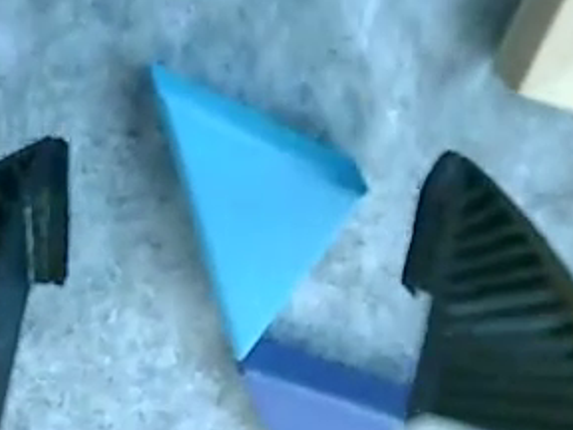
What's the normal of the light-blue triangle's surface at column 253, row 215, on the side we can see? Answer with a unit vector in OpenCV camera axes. x=0.14, y=0.53, z=-0.84
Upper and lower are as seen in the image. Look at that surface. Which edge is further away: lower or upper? Lower.
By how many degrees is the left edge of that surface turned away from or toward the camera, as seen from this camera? Toward by 7 degrees.
